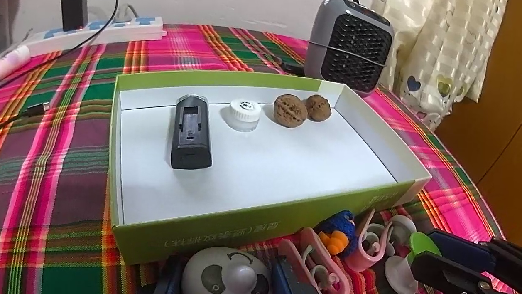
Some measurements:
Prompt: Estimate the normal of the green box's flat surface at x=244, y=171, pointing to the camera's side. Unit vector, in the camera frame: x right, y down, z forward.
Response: [0.27, -0.75, -0.61]

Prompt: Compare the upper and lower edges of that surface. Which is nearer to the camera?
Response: lower

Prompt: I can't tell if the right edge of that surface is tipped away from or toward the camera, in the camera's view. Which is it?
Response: away

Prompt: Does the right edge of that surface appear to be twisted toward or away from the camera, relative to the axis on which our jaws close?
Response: away

